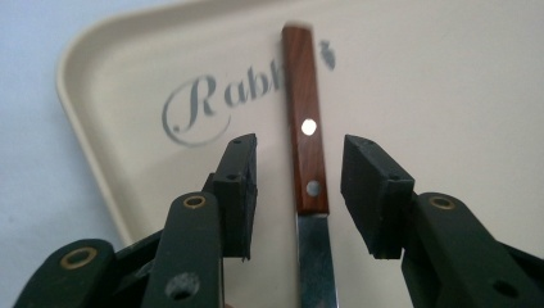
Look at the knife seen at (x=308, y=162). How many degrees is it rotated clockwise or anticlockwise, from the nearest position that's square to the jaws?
Anticlockwise by 3°.

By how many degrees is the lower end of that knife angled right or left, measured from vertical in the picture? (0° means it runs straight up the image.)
Right by 5°.

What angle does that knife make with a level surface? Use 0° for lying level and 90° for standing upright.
3°.

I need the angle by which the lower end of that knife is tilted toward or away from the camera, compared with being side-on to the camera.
Toward the camera by 20°.

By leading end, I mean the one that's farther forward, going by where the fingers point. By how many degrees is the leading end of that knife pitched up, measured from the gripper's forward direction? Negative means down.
55

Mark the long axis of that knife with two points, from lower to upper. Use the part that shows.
(x=319, y=307) and (x=296, y=23)

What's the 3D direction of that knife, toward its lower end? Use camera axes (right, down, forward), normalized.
x=0.04, y=0.95, z=-0.31

